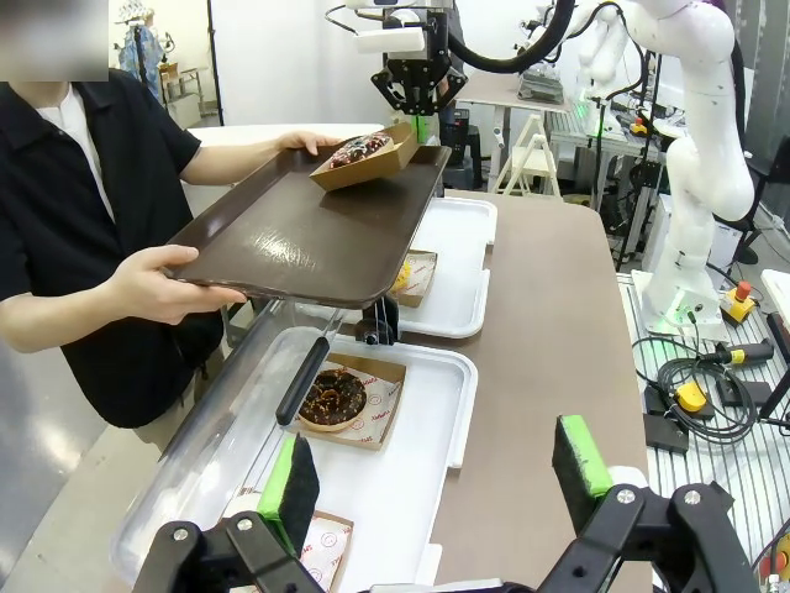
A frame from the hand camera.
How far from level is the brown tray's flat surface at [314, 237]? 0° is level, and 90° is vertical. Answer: 4 deg
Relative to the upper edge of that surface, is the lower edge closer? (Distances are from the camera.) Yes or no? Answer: yes
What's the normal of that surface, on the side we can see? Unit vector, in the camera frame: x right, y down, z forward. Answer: x=-0.06, y=-0.79, z=-0.61
